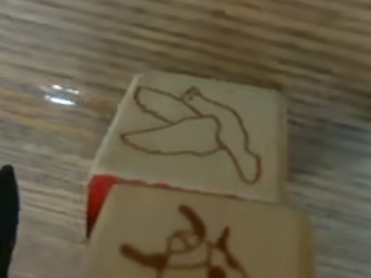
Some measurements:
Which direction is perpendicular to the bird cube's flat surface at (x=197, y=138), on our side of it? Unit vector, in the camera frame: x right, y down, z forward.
x=0.10, y=-0.79, z=-0.61
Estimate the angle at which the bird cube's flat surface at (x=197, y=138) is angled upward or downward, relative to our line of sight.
up by 53 degrees
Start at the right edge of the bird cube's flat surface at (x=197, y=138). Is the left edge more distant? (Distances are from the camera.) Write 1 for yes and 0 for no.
0
